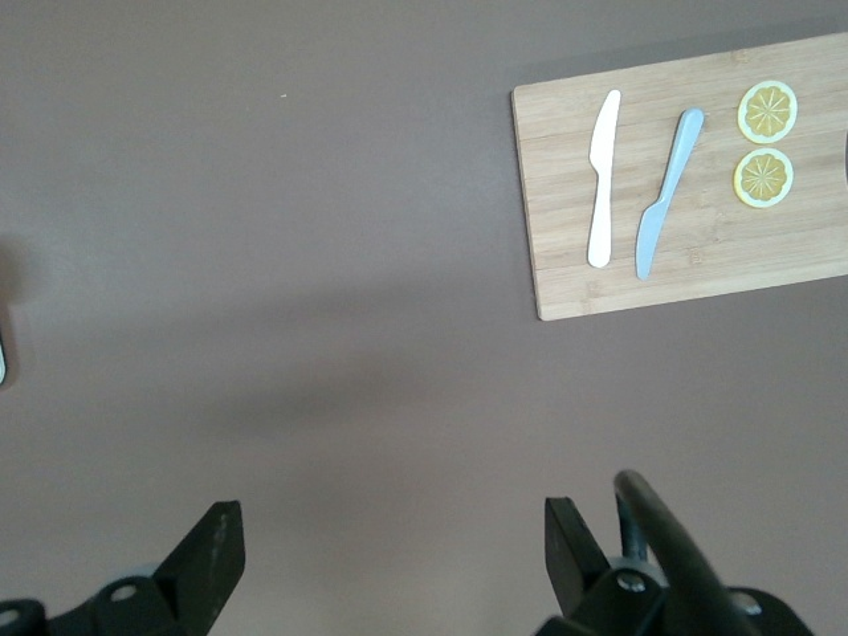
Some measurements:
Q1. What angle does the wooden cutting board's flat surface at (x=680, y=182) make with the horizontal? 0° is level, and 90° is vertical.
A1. 1°

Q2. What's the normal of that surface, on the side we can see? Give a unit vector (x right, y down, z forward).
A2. (-0.01, 0.18, -0.98)

